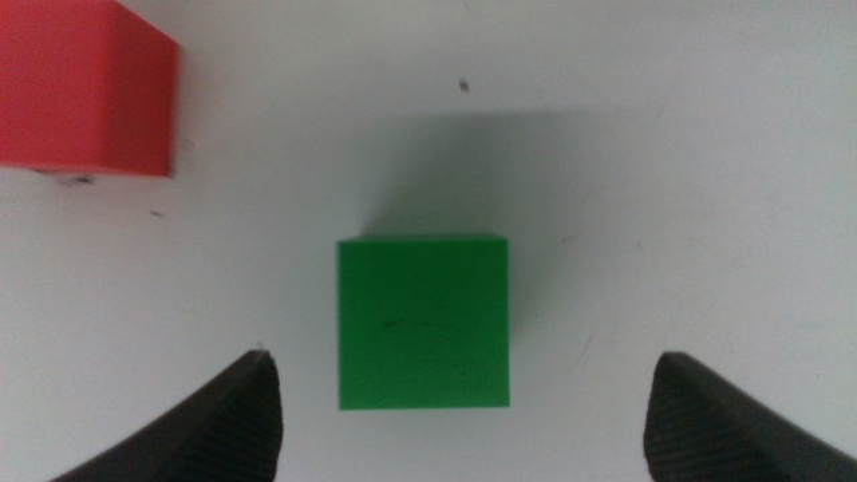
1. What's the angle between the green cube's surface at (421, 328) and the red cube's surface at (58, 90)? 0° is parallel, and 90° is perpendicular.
10°
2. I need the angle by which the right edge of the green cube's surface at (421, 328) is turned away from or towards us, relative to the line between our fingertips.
away by 1°
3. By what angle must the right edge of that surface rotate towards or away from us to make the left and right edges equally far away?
0°
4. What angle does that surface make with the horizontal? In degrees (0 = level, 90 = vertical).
1°
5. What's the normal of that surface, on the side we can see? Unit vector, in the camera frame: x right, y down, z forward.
(0.01, 0.05, -1.00)
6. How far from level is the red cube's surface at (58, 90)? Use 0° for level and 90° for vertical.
10°
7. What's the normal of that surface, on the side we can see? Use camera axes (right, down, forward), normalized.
(0.17, 0.12, -0.98)
